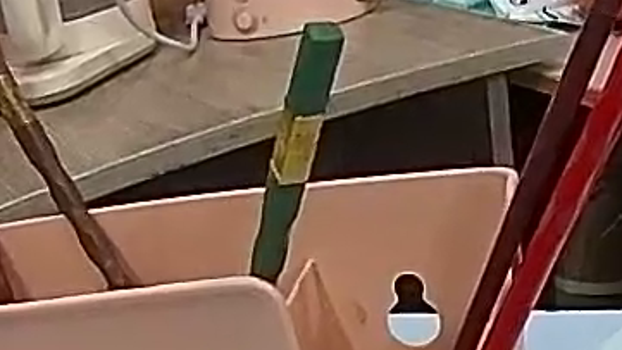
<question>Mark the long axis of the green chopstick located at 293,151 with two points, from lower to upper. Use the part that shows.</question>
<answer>262,281 and 327,23</answer>
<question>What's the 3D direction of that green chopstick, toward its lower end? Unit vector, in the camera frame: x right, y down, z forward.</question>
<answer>(-0.19, 0.74, 0.64)</answer>
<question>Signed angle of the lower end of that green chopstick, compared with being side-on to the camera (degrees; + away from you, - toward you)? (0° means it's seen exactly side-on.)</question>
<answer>40</answer>
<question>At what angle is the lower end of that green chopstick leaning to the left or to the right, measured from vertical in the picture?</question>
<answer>14° left</answer>
